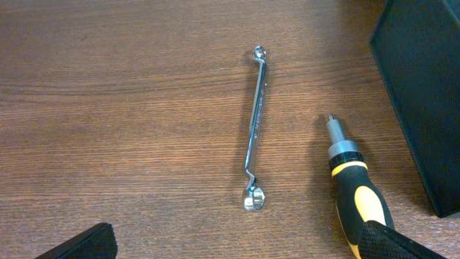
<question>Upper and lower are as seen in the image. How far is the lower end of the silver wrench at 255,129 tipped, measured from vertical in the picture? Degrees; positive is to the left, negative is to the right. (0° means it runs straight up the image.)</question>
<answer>6</answer>
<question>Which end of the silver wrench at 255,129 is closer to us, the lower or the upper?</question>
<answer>the lower end</answer>
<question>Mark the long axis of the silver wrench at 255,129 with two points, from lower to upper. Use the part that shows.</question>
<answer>247,210 and 264,46</answer>
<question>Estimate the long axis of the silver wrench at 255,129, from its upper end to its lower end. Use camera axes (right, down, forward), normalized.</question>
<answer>x=-0.14, y=0.86, z=-0.49</answer>
